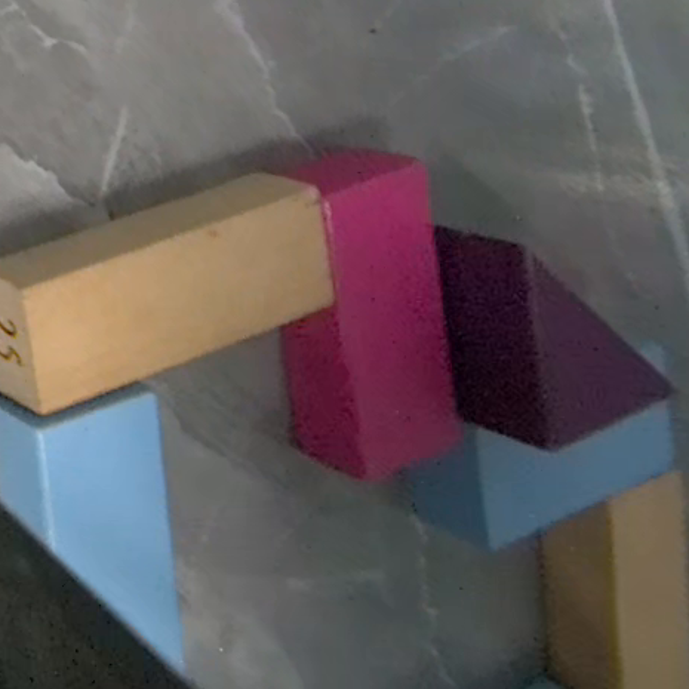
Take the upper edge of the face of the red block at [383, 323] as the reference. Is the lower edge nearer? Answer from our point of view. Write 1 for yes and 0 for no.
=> 0
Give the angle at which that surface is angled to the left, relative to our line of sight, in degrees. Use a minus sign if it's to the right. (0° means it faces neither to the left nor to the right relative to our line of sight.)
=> -53
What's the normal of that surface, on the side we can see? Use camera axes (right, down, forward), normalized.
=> [0.76, 0.24, -0.60]
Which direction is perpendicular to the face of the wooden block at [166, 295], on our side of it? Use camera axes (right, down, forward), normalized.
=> [0.78, 0.23, -0.59]
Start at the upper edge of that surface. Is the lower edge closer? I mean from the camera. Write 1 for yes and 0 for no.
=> 0
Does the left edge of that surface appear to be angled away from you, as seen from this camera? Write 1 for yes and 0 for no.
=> 0
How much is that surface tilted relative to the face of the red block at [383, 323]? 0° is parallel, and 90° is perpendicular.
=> 1 degree
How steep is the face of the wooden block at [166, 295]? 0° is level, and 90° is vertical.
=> 1 degree
